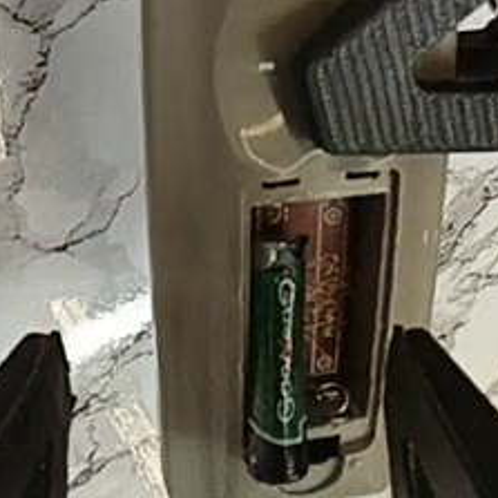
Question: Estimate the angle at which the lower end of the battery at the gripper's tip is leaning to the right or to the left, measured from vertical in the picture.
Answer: 1 degree to the left.

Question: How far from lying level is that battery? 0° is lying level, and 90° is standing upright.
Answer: 9 degrees.

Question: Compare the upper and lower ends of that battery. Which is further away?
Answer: The lower end.

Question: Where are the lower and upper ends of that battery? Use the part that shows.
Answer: (273, 483) and (278, 240)

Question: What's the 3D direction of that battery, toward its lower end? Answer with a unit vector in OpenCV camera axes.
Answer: x=0.00, y=0.92, z=0.38

